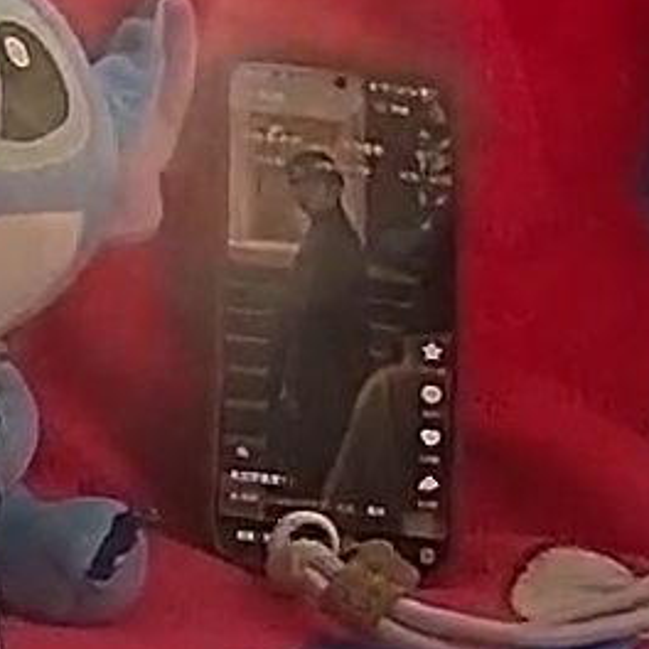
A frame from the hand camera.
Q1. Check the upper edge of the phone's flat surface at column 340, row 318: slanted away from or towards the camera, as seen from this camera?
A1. Away from the camera

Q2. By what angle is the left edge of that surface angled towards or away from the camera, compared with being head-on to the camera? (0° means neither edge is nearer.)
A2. Towards the camera by 8°

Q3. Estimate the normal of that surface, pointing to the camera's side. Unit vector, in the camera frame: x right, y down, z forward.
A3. x=0.12, y=-0.25, z=-0.96

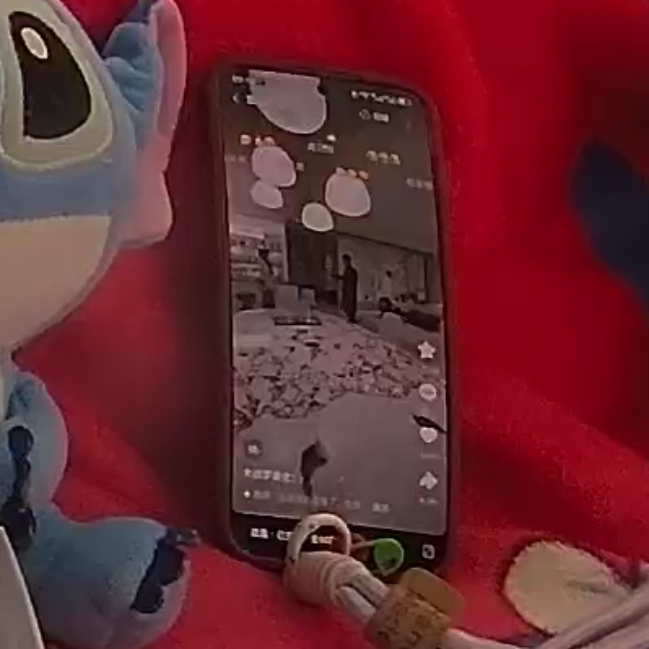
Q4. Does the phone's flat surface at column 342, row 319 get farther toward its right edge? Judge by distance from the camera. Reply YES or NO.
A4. YES

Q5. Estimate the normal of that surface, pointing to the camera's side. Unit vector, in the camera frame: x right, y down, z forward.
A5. x=0.26, y=-0.21, z=-0.94

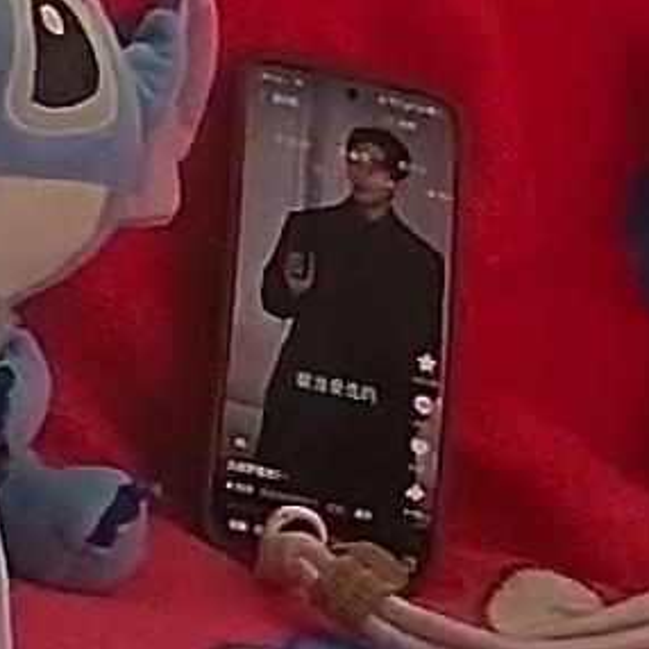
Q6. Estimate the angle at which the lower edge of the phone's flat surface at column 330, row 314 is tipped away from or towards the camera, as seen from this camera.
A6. Towards the camera by 17°

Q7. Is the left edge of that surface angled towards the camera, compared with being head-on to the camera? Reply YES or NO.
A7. YES

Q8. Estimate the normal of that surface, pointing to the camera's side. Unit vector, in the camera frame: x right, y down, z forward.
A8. x=0.17, y=-0.28, z=-0.95

